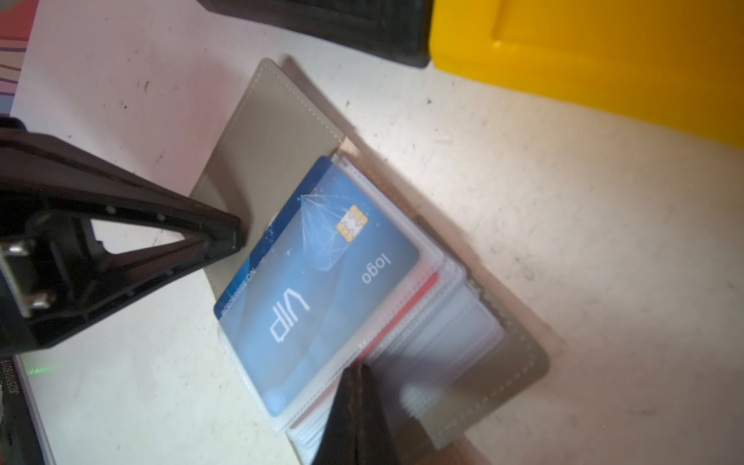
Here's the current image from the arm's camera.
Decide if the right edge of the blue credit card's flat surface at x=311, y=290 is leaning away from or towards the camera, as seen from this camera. towards the camera
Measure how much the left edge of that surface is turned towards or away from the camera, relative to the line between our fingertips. 25 degrees away from the camera
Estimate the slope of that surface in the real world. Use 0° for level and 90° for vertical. 1 degree
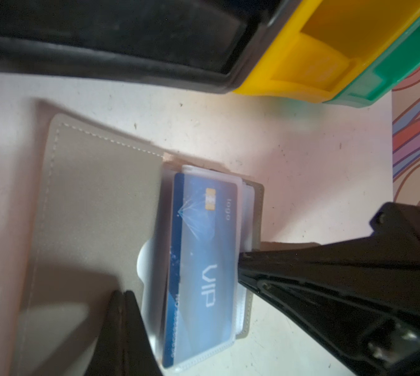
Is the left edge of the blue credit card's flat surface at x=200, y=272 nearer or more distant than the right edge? nearer
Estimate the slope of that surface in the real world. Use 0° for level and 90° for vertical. 1 degree
